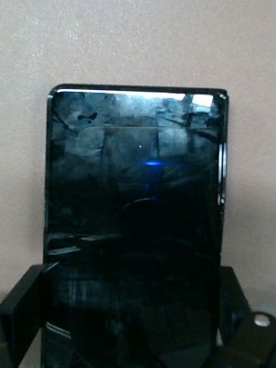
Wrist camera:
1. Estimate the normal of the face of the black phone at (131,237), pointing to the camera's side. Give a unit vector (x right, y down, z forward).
[-0.08, 0.12, -0.99]
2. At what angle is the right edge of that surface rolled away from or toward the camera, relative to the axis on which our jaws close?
Toward by 2°
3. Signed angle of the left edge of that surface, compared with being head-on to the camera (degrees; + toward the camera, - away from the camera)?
-6
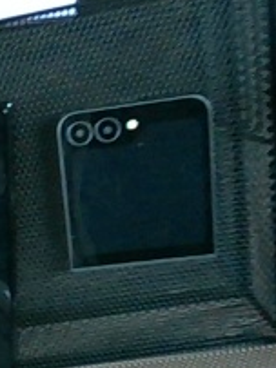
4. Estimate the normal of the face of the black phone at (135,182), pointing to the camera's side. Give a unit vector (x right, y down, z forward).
[0.15, 0.19, -0.97]
